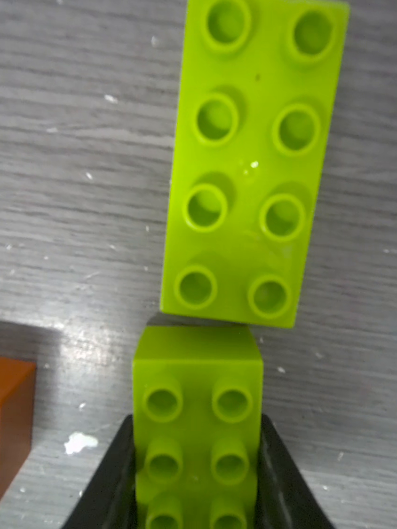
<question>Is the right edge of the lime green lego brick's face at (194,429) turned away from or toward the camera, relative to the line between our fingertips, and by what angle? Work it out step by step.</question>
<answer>Normal (right, down, forward): [0.02, 0.15, -0.99]
Line between the fingertips: [1.00, 0.01, -0.01]
Result: 2° away from the camera</answer>
